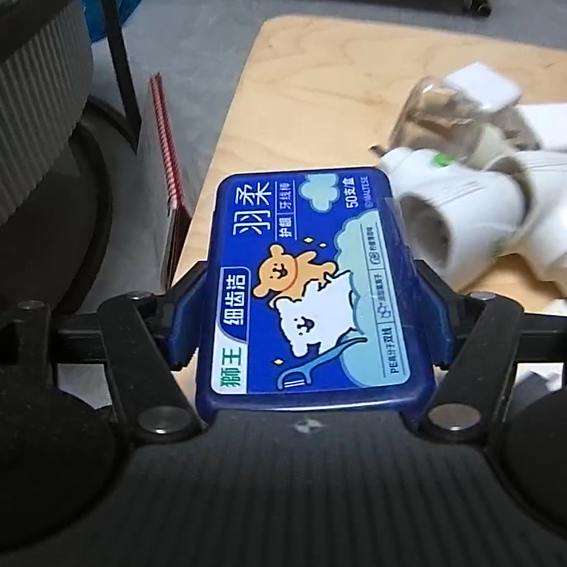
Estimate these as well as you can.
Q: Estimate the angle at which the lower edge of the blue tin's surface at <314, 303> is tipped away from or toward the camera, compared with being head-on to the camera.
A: 32 degrees toward
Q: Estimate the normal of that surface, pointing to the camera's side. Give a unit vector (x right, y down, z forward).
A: [-0.09, -0.56, -0.83]
